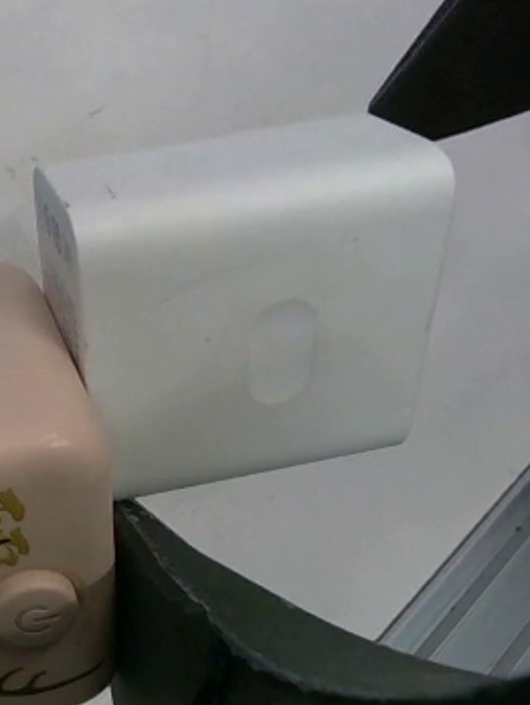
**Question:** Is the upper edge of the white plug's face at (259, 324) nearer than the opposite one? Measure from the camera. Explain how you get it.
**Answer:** Normal (right, down, forward): (0.42, 0.40, -0.82)
Result: Yes

